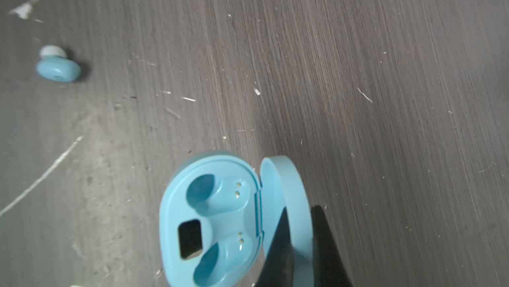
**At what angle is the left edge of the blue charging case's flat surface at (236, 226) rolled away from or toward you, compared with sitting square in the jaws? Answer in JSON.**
{"direction": "toward", "degrees": 26}

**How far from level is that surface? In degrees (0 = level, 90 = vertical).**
10 degrees

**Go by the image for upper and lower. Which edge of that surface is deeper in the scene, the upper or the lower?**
lower

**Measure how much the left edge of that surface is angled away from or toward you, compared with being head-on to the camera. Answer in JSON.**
{"direction": "toward", "degrees": 11}

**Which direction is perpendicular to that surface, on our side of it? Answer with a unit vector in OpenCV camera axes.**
[0.22, 0.17, -0.96]

